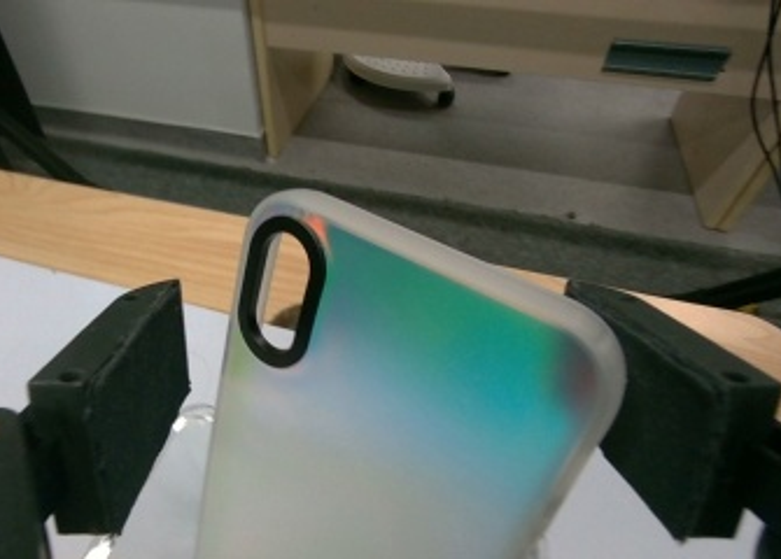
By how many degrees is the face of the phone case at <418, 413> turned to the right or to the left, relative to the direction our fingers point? left by 31°
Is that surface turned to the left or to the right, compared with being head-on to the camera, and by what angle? left by 24°
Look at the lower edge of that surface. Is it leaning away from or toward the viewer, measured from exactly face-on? away
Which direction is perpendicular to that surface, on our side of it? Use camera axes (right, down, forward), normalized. [-0.40, 0.26, -0.88]
